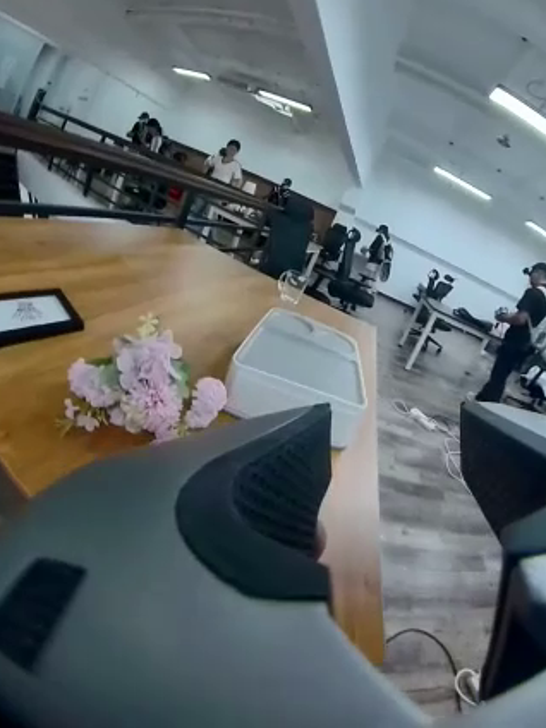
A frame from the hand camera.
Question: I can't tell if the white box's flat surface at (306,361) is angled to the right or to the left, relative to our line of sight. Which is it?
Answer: right

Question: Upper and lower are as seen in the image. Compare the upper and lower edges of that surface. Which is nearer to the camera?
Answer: lower

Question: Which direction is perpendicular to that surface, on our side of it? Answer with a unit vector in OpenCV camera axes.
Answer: (0.30, -0.79, -0.54)

